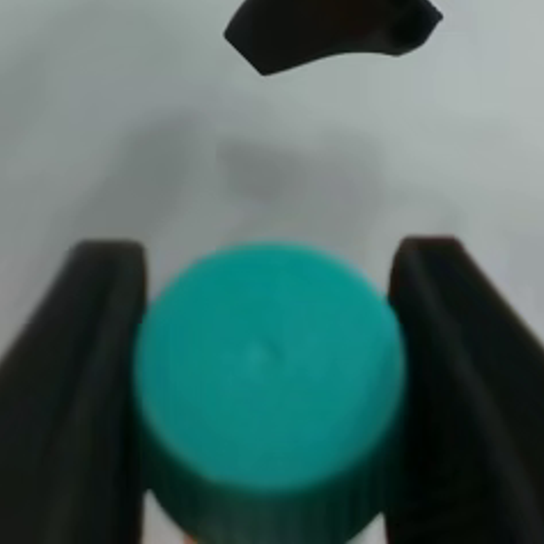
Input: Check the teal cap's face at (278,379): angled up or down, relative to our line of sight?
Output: Up.
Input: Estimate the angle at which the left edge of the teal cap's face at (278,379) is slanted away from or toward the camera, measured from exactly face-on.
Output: Toward the camera by 2 degrees.
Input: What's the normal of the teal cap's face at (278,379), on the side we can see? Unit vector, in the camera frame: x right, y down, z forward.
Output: x=0.02, y=-0.59, z=-0.81
